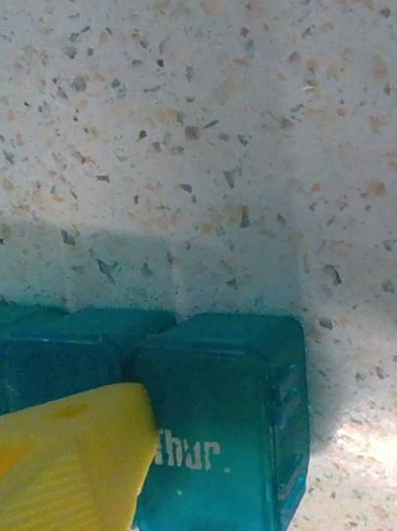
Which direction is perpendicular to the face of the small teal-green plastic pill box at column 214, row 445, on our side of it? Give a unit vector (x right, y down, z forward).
[-0.45, 0.22, -0.86]
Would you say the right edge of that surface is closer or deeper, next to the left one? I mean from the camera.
closer
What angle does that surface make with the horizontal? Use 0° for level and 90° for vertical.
3 deg
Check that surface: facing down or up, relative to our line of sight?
down
